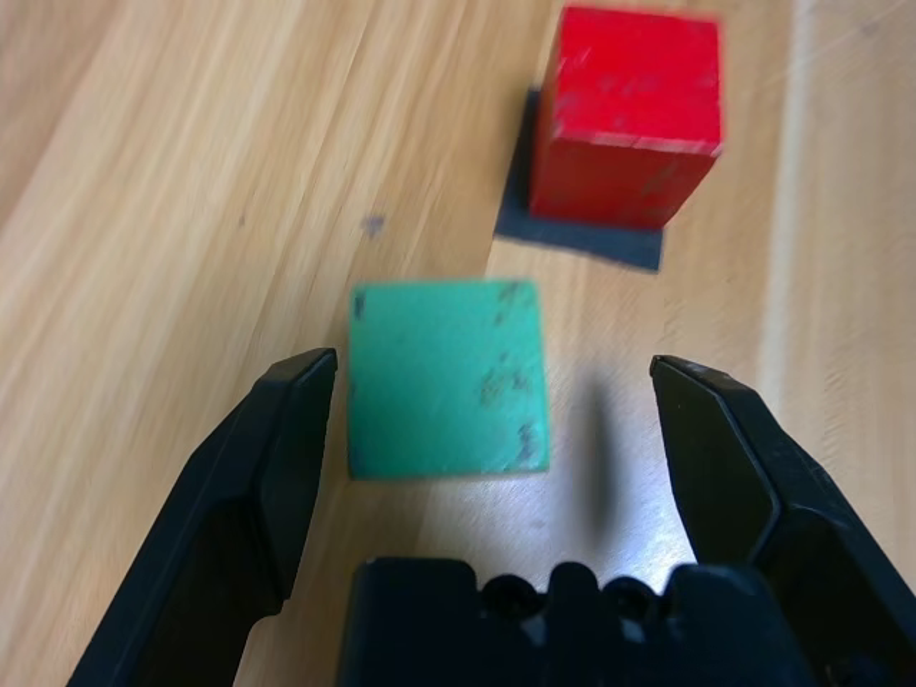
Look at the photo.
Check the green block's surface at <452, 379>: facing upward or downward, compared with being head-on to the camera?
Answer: up
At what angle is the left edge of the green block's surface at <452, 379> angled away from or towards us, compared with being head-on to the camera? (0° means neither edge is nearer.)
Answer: 0 degrees
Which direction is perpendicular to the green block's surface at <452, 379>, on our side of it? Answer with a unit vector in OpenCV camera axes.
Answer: [0.01, -0.28, -0.96]
